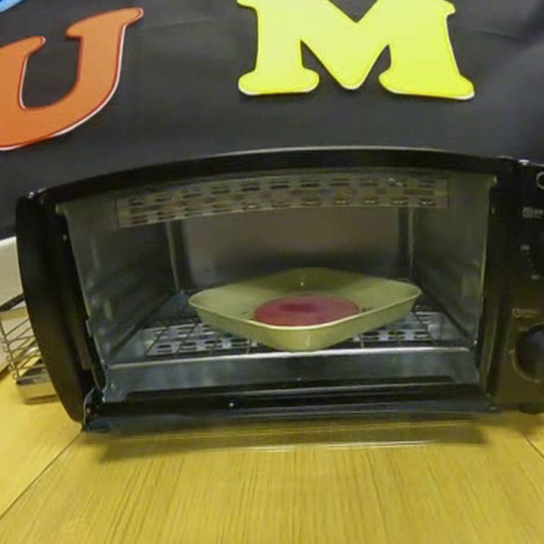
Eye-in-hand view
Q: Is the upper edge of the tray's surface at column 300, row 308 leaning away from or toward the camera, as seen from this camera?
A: away
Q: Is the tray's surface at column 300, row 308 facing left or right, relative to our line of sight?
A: left
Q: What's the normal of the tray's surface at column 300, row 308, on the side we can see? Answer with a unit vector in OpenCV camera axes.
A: [-0.10, -0.95, -0.31]
